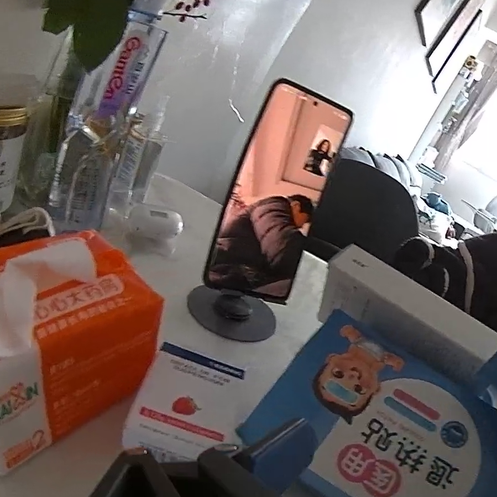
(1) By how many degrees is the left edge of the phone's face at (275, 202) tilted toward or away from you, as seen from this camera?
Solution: toward by 20 deg
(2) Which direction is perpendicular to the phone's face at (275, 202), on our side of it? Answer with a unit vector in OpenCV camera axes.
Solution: (0.28, 0.19, -0.94)
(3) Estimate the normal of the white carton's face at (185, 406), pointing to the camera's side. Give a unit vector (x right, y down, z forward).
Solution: (0.33, -0.86, -0.38)
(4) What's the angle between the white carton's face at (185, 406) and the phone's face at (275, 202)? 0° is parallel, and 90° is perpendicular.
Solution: 73 deg
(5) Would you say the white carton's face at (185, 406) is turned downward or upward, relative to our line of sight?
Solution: up
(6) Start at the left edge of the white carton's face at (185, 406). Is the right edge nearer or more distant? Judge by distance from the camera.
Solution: more distant
